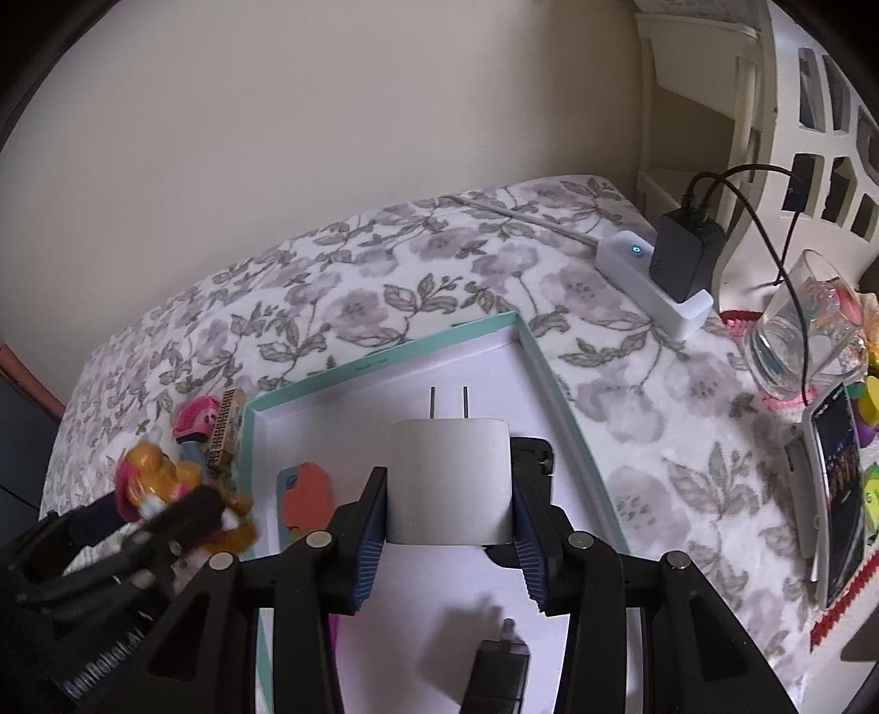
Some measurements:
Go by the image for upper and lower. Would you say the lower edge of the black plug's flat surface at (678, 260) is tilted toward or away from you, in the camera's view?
Away from me.
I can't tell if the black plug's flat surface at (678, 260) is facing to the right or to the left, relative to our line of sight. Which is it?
To the left.
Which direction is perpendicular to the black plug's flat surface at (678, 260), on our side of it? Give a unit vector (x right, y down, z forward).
[-0.86, 0.50, -0.09]
